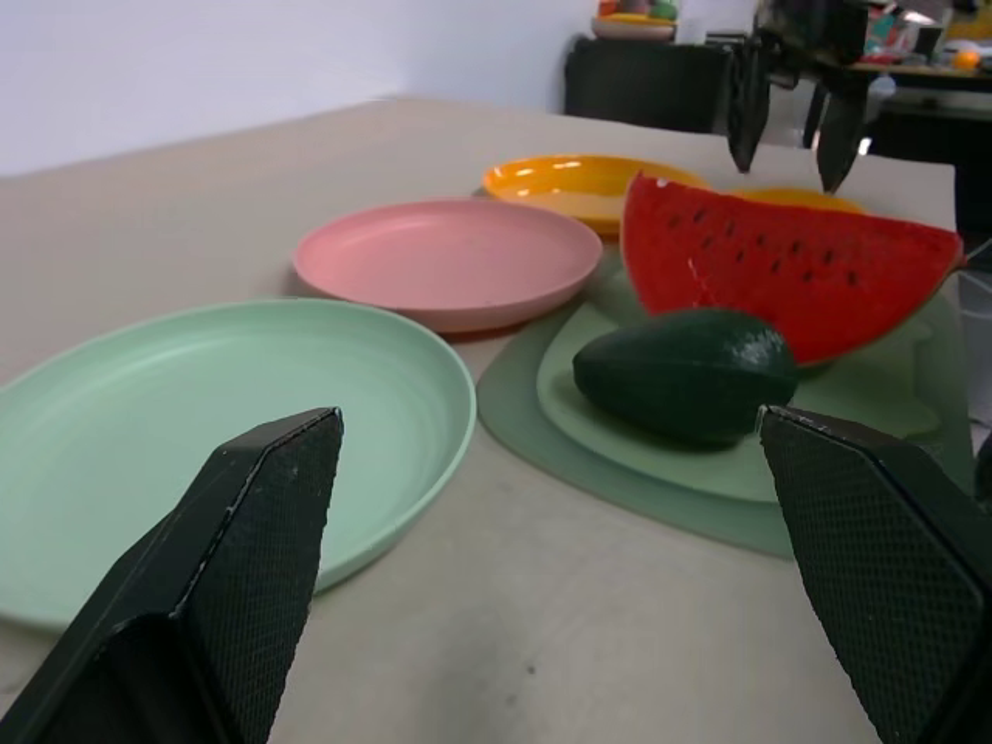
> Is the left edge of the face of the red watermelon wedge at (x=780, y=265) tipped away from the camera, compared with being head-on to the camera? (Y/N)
Y
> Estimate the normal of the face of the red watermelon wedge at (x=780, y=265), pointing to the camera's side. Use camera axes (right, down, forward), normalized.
[-0.57, -0.03, -0.82]
